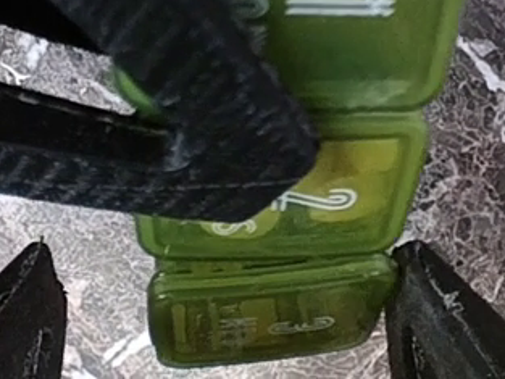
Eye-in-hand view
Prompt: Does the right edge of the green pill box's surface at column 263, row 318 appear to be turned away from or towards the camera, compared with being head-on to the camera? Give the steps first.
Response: Normal (right, down, forward): [0.11, 0.60, -0.79]
Result: away

